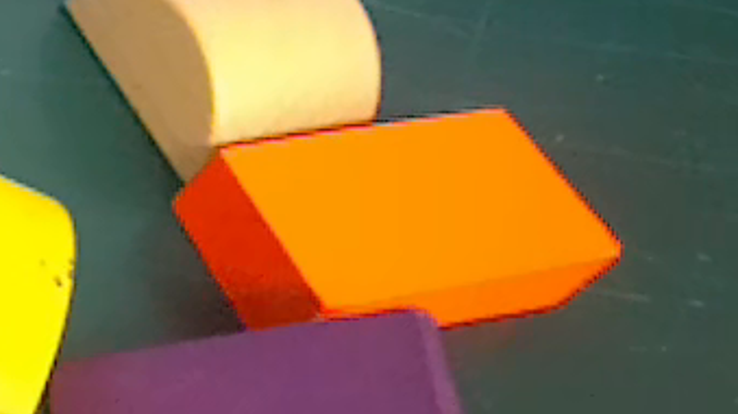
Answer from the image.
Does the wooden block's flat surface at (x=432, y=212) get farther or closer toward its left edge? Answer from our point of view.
closer
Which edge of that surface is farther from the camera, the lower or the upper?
the upper edge
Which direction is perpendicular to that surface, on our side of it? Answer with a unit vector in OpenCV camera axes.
x=0.55, y=-0.54, z=-0.63
